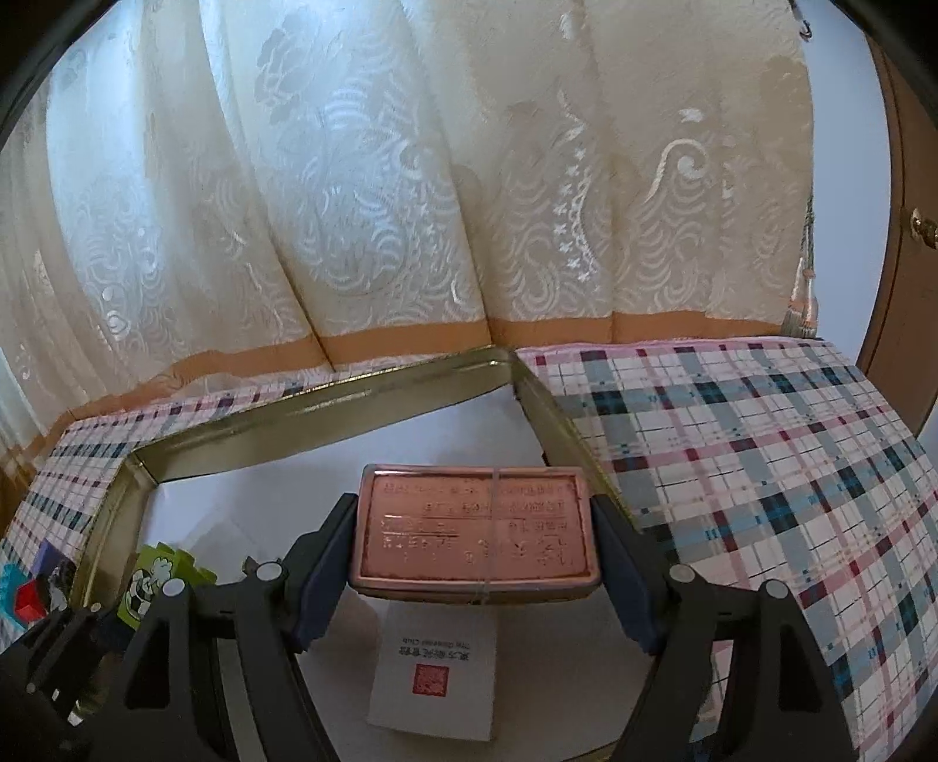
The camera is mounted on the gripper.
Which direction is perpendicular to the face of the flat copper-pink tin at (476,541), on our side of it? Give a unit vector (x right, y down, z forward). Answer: (0.00, -0.72, -0.69)
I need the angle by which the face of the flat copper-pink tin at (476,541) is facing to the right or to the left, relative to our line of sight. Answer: 1 deg to the right.
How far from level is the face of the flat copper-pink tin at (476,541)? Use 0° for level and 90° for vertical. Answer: 9 deg.
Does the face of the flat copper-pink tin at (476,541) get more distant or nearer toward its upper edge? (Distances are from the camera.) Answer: More distant.
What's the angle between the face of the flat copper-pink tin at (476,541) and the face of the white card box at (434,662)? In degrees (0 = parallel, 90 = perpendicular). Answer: 12 deg.
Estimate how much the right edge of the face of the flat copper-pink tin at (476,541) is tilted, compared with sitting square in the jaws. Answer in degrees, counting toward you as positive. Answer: 0
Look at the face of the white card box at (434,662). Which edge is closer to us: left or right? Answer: The right edge.
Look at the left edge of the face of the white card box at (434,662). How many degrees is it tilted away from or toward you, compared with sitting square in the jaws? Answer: 8 deg away from me.
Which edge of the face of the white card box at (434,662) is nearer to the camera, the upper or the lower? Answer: The lower edge.
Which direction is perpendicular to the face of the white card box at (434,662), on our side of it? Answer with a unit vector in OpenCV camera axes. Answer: (-0.15, -0.80, -0.57)
